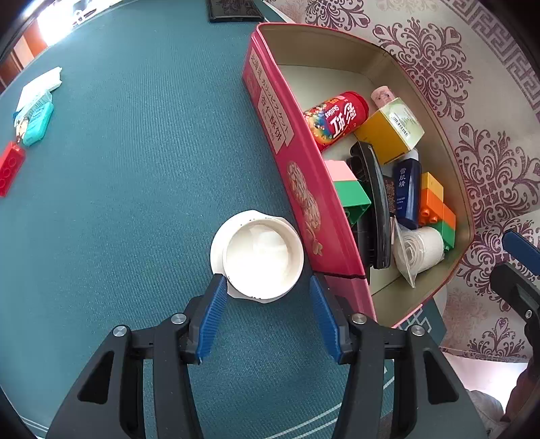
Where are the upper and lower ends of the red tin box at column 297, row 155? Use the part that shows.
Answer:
column 240, row 32 and column 339, row 286
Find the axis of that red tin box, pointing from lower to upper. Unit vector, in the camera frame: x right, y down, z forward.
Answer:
x=-0.31, y=-0.95, z=0.06
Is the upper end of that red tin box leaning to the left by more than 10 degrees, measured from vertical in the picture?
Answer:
Yes
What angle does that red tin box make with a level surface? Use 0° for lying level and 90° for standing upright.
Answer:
2 degrees
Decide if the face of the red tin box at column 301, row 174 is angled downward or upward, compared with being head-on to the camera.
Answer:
Down
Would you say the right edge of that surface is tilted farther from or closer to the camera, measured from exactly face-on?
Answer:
Closer
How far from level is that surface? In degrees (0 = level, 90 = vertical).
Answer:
89 degrees
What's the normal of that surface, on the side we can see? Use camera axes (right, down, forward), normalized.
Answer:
x=-0.93, y=0.28, z=-0.23
